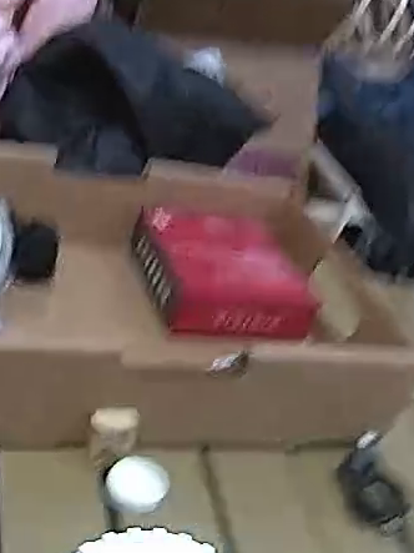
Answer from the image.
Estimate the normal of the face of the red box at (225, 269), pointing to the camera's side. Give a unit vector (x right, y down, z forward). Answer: [0.33, -0.81, -0.49]
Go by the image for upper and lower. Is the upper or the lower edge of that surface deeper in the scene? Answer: The upper edge.
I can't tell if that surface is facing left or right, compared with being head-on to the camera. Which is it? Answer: Right.
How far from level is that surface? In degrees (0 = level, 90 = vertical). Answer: 1 deg.
